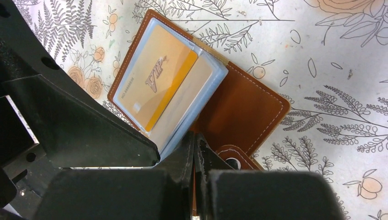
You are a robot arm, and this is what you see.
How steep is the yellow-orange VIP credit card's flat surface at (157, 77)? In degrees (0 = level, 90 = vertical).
4°
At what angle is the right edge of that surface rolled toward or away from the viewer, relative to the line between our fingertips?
31° toward the viewer
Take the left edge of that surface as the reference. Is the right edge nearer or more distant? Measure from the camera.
nearer
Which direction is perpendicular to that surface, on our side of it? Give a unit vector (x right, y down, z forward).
x=-0.53, y=0.00, z=-0.85
